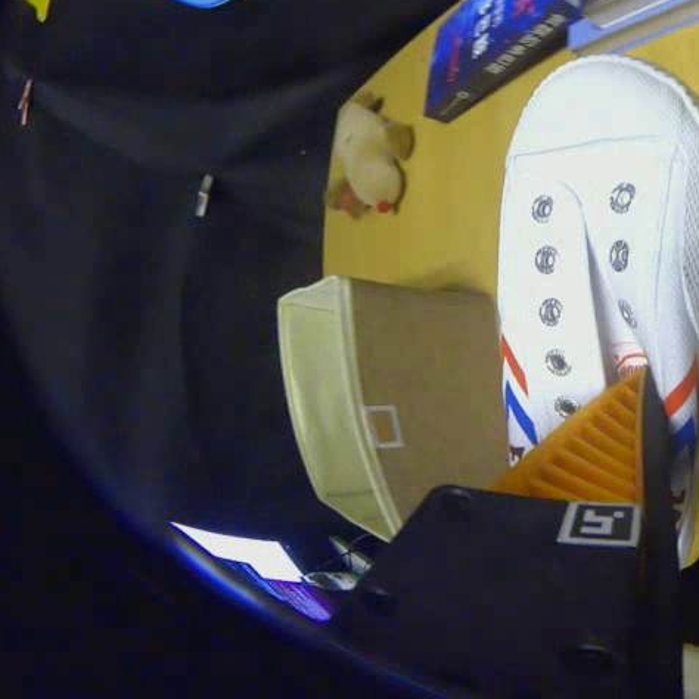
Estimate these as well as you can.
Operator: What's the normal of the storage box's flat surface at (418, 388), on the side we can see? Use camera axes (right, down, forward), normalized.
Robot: [0.42, -0.03, -0.91]
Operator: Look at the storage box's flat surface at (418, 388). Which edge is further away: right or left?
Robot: Right.
